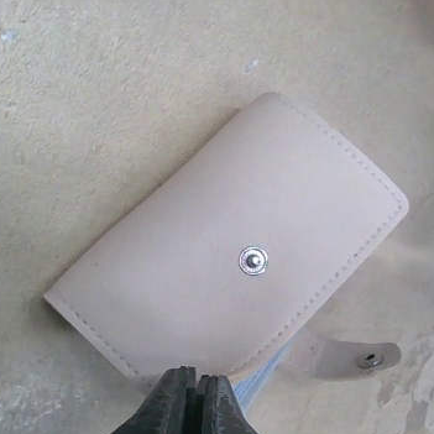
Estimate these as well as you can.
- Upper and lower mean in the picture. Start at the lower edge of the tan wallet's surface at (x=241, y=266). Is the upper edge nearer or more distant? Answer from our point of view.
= more distant
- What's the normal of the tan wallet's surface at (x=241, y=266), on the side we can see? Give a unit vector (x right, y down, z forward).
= x=0.09, y=-0.27, z=-0.96
